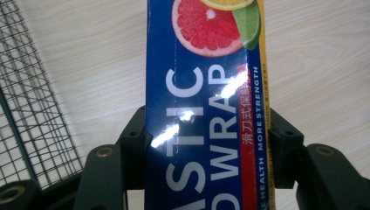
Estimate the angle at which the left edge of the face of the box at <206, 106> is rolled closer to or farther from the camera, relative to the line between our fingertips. 0°
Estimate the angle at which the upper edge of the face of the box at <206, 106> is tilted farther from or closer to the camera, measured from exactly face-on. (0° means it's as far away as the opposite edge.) Farther by 8°
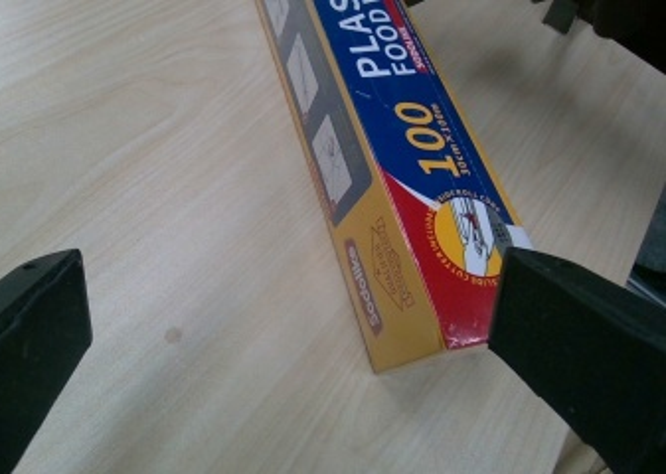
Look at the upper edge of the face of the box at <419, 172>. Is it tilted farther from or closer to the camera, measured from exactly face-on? Farther
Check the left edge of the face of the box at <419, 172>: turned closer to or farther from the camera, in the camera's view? Closer
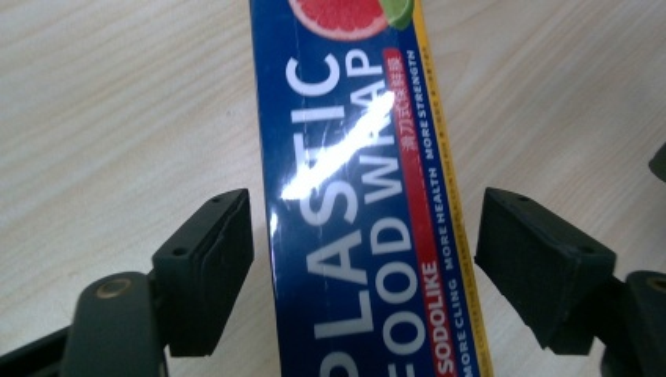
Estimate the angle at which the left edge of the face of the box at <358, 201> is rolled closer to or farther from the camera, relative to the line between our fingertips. Closer by 6°
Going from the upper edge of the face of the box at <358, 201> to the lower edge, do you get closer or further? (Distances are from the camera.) Closer
